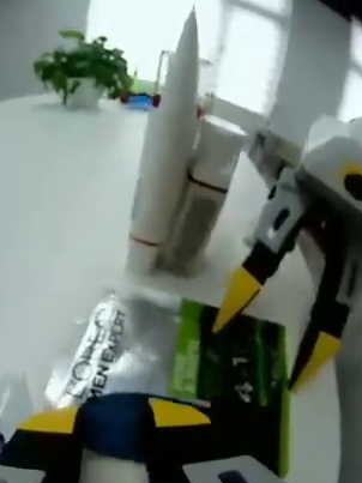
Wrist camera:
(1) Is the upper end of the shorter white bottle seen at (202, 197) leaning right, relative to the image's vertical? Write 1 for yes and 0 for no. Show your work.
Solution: Ends: upper (225, 121); lower (175, 272)
Result: 1
